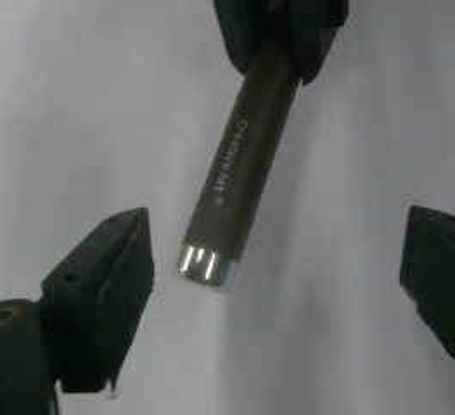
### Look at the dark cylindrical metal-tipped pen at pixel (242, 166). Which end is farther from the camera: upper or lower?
upper

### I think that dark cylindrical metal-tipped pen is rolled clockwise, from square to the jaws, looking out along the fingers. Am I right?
yes

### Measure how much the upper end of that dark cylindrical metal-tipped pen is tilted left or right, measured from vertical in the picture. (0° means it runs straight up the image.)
right by 21 degrees

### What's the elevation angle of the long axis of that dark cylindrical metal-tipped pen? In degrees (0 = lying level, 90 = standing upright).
3 degrees

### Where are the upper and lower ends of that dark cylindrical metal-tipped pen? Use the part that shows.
(289, 41) and (198, 283)

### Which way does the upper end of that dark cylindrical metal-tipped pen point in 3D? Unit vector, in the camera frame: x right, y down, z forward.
[0.34, -0.90, 0.26]

